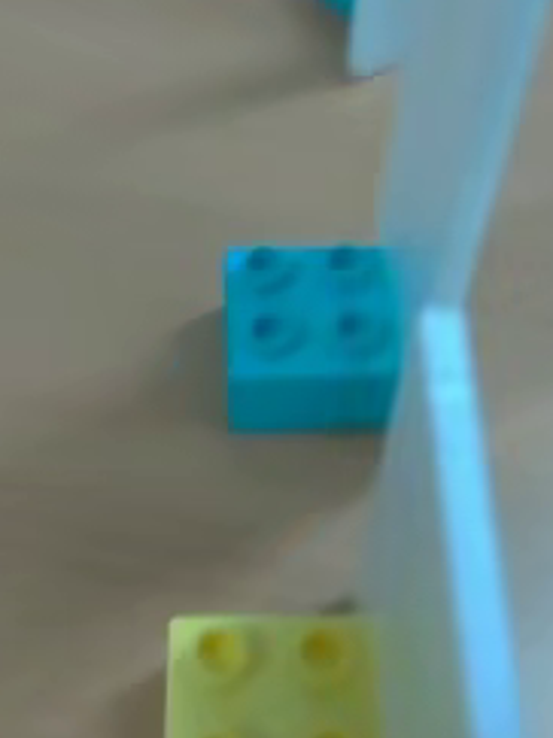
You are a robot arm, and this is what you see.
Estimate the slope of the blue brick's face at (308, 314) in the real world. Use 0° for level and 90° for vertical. 6 degrees
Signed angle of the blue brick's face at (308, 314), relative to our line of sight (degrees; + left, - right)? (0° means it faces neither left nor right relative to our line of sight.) -5
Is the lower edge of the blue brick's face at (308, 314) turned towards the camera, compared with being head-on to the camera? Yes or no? Yes
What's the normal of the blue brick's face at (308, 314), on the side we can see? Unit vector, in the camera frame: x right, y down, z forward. (0.05, -0.48, -0.88)
